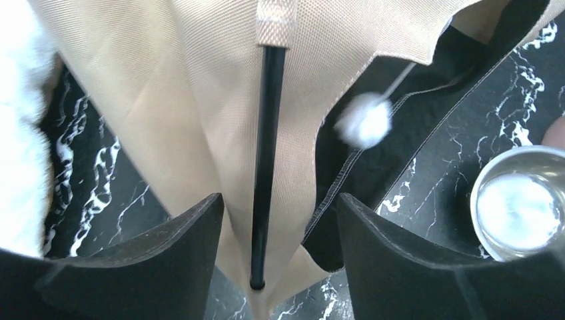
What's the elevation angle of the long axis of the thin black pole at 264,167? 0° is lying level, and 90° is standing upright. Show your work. Ends: lower 255,289; upper 273,47
Axis, upper to lower (right, down, forward): (-0.09, 0.87, 0.49)
Up: (-0.02, -0.17, -0.99)
Result: 39 degrees
